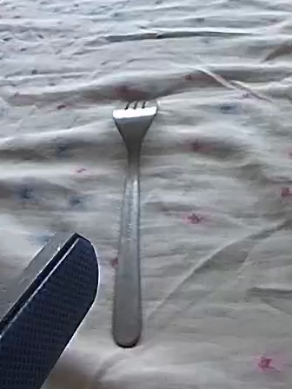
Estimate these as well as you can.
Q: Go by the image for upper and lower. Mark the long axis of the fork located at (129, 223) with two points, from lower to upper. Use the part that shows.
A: (129, 347) and (137, 99)
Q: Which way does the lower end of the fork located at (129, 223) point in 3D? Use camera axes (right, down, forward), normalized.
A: (-0.02, 0.71, -0.70)
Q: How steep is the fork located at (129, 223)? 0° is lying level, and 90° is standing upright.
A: 2 deg
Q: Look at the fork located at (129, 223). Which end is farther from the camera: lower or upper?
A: Upper
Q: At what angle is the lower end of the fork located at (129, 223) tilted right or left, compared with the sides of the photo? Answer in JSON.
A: {"direction": "left", "degrees": 2}
